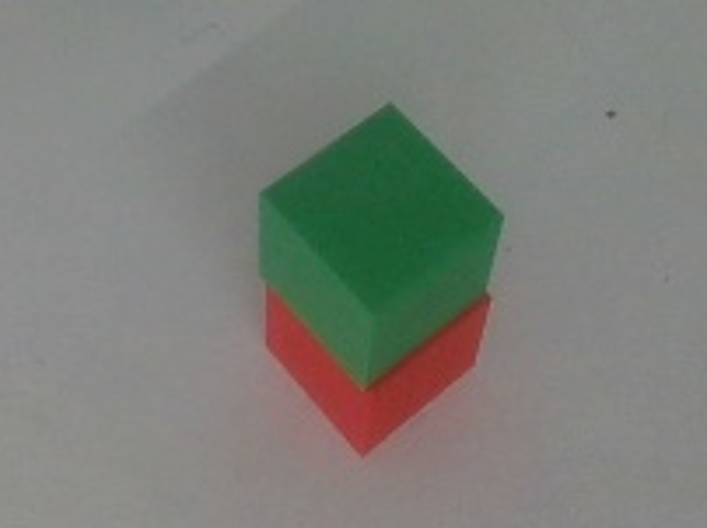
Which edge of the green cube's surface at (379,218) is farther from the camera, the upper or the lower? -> the upper edge
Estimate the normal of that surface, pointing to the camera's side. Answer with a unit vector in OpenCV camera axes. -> x=0.01, y=-0.40, z=-0.92
